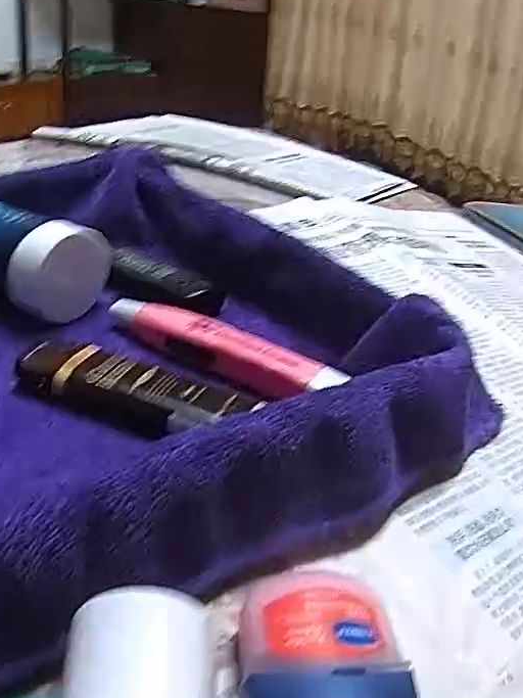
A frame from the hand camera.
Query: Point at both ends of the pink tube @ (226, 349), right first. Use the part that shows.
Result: (339, 399) and (110, 306)
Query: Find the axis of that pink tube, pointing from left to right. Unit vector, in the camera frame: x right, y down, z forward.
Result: [0.89, 0.36, -0.29]
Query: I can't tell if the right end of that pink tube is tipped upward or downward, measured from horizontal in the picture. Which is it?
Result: Down.
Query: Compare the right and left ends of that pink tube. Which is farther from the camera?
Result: Left.
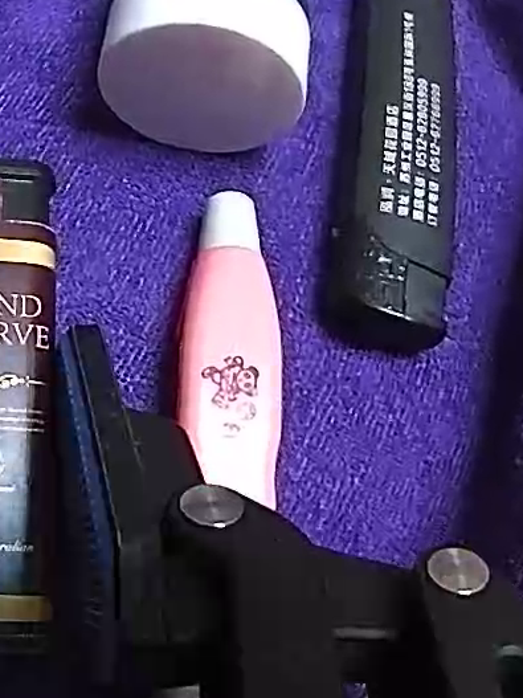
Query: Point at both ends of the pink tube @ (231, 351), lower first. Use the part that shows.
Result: (235, 511) and (220, 191)
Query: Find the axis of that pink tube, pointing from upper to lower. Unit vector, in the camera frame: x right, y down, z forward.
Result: [0.08, 0.94, -0.34]
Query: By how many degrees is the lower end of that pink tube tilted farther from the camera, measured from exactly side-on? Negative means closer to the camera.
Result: -21
